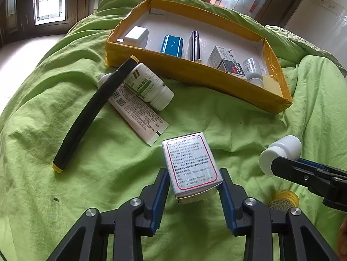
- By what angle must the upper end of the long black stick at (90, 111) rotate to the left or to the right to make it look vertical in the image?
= Turn it 35° left
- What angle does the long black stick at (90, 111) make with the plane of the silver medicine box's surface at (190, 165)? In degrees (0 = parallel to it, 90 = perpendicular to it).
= 9°
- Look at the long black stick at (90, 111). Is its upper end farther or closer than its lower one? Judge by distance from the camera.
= Farther
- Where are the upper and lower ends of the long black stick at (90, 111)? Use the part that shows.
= (135, 58) and (56, 171)
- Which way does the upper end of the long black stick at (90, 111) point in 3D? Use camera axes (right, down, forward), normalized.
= [0.46, -0.82, 0.33]
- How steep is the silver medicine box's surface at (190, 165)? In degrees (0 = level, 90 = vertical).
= 12°
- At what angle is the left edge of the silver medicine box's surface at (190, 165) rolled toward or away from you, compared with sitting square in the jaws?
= 4° toward
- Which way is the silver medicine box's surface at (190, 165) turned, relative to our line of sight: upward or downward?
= Up
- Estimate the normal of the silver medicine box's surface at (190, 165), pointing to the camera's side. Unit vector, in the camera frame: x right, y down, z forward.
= [-0.02, -0.54, -0.84]
